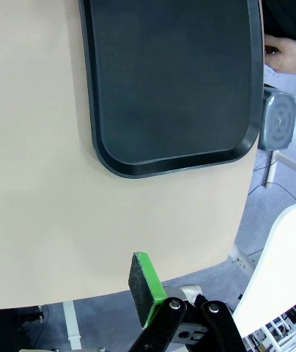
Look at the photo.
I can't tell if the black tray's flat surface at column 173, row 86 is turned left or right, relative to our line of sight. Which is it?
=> Right
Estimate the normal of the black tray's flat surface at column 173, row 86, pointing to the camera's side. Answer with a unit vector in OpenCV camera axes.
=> (0.41, 0.40, -0.82)
